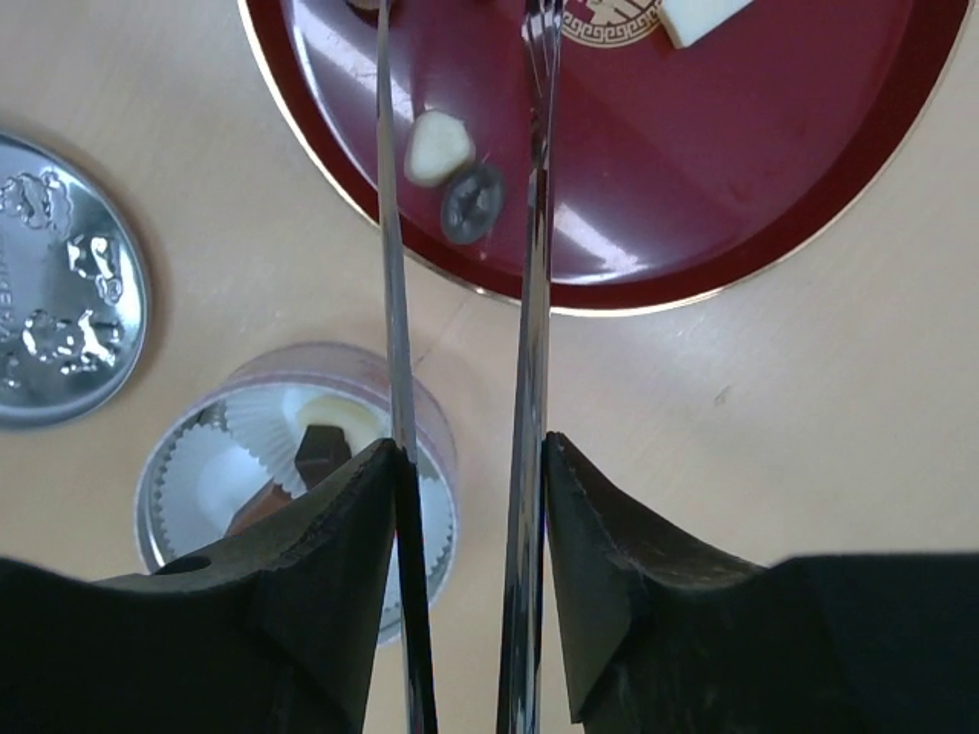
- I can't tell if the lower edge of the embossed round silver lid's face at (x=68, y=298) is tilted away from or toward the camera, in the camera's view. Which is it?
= away
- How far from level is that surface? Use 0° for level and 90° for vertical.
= 2 degrees
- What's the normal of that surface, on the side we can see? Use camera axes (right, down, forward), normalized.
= x=0.04, y=0.27, z=-0.96
